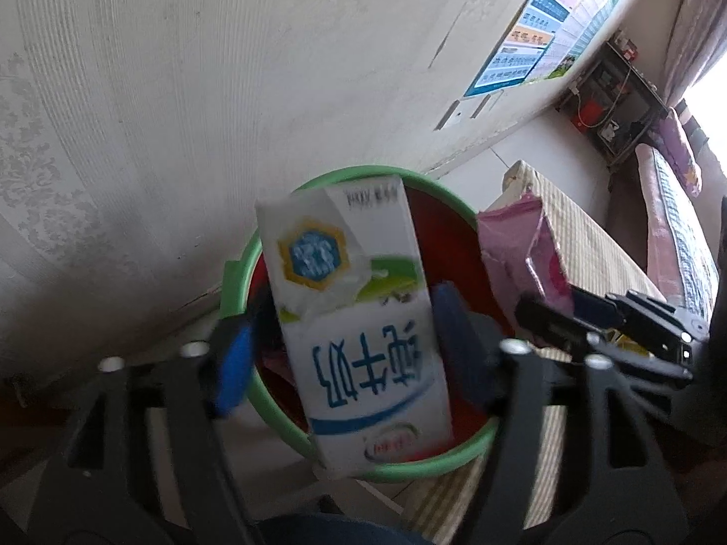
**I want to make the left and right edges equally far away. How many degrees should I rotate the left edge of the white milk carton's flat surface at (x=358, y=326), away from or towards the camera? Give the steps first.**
Normal (right, down, forward): x=0.20, y=0.01, z=-0.98
Result: turn it 11° away from the camera

